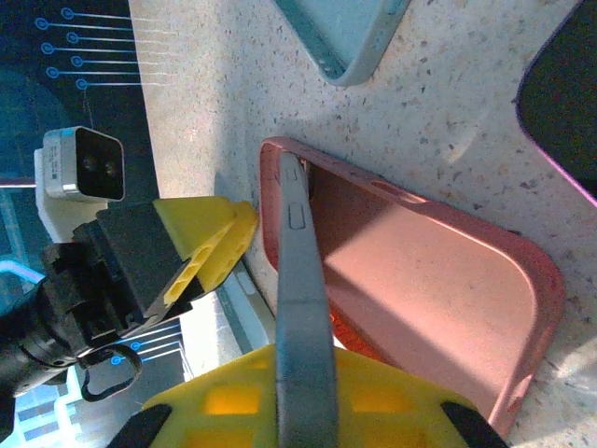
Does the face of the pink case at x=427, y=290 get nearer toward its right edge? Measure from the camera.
Yes.
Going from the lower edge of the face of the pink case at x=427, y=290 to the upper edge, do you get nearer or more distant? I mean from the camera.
Nearer.
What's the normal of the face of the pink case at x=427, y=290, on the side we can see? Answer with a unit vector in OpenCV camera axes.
[-0.86, 0.19, -0.47]
